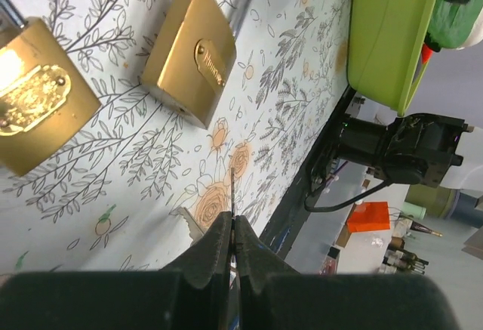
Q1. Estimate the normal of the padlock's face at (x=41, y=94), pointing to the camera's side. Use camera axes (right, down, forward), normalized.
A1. x=0.82, y=0.31, z=-0.48

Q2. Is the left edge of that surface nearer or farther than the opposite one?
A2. Nearer.

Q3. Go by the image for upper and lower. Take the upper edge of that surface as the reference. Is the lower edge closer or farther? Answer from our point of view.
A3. Farther.

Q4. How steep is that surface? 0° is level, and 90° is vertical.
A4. 1°.

